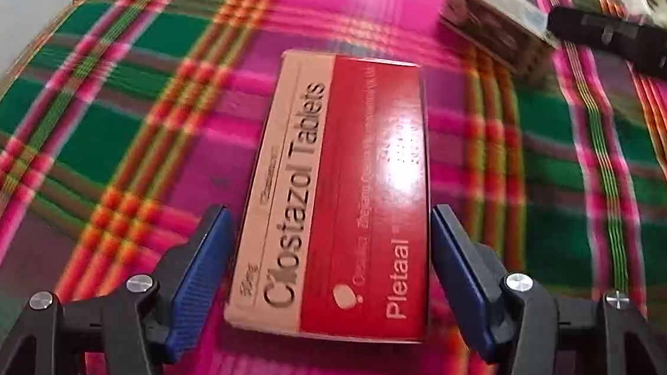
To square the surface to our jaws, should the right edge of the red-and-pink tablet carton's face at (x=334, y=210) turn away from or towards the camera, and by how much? turn it 1° towards the camera
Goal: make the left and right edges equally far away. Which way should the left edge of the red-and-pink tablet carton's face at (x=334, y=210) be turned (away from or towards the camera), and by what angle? turn it 3° away from the camera
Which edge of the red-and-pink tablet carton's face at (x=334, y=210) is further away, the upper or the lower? upper
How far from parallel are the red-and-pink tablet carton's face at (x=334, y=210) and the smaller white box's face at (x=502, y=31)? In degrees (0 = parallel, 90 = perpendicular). 87°
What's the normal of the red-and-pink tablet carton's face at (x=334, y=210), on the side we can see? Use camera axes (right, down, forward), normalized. [0.04, -0.46, -0.89]
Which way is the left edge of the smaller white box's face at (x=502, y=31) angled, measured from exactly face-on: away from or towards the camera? away
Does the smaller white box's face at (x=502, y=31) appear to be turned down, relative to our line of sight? yes
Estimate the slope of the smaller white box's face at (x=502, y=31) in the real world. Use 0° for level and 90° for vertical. 88°
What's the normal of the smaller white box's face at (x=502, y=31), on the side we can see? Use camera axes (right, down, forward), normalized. [-0.66, 0.63, -0.41]
